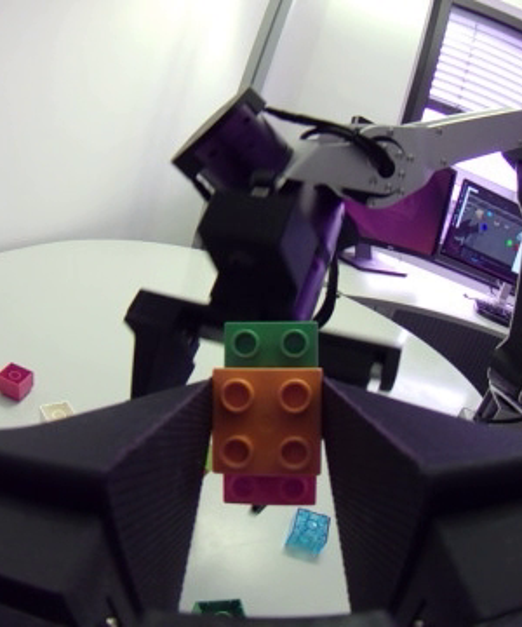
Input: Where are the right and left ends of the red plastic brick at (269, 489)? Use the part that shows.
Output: (315, 490) and (223, 487)
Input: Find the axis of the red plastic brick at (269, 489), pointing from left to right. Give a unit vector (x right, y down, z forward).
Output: (1.00, 0.03, -0.04)
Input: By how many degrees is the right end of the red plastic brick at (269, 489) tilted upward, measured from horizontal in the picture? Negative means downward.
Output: -2
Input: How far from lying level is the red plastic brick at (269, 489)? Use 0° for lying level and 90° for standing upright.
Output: 15°
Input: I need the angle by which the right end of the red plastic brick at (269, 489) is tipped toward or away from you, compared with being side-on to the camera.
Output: 0°
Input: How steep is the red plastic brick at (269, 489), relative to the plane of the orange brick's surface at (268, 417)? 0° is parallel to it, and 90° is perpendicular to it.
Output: 4°
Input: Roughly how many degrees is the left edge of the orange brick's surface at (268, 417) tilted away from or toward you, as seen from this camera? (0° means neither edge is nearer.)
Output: 4° away
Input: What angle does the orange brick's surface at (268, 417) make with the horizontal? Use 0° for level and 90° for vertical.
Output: 62°
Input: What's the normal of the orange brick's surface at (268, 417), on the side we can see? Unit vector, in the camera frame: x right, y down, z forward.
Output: (-0.10, -0.15, -0.98)
